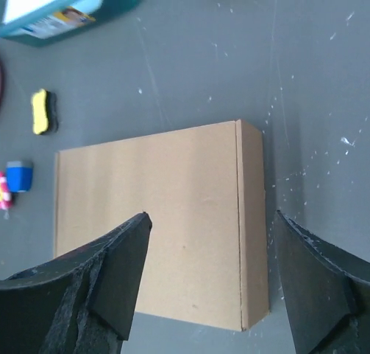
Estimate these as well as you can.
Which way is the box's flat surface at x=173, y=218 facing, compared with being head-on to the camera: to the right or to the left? left
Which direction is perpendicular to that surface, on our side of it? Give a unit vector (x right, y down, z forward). [-0.55, -0.08, -0.83]
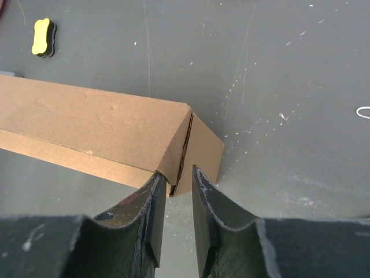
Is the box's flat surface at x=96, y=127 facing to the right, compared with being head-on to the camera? no
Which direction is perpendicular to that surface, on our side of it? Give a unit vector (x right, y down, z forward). [-0.13, -0.57, -0.81]
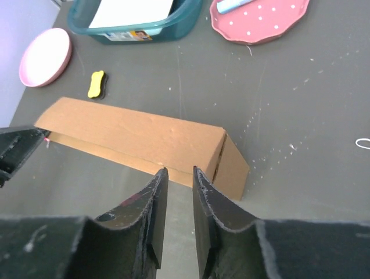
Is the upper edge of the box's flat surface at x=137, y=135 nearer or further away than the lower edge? further away
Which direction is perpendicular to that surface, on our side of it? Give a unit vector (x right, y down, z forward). [-0.25, -0.53, -0.81]
